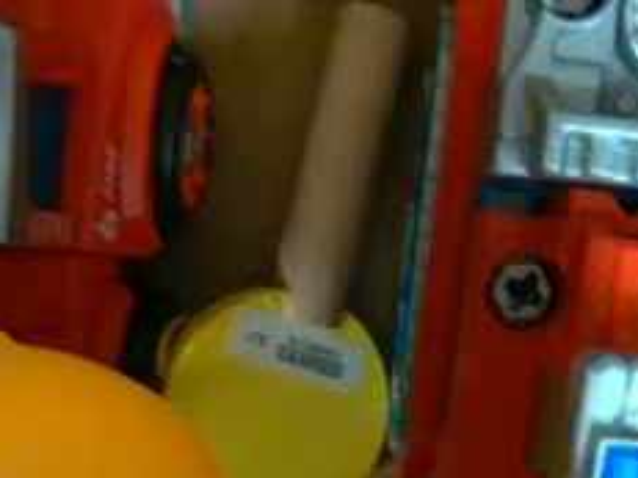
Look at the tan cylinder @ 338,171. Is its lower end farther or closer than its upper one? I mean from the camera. Closer.
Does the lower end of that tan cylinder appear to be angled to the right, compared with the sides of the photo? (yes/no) No.
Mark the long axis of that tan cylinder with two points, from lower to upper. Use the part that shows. 302,320 and 378,6
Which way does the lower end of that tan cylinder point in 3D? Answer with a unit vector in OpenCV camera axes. (-0.25, 0.96, -0.16)
